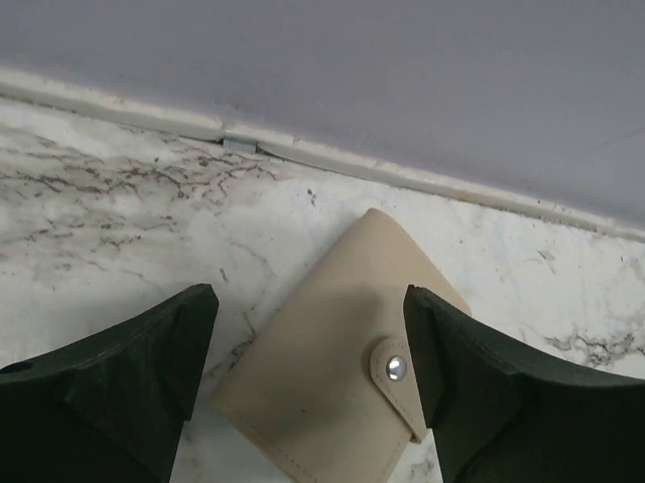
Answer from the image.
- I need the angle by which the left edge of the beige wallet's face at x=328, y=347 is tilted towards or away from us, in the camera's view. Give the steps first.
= Normal (right, down, forward): (0.34, -0.29, -0.90)
Result: towards us by 20°
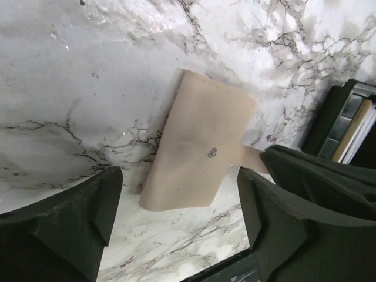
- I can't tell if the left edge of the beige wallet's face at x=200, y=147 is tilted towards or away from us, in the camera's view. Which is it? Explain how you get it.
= Normal (right, down, forward): (0.49, 0.38, -0.79)
Result: towards us
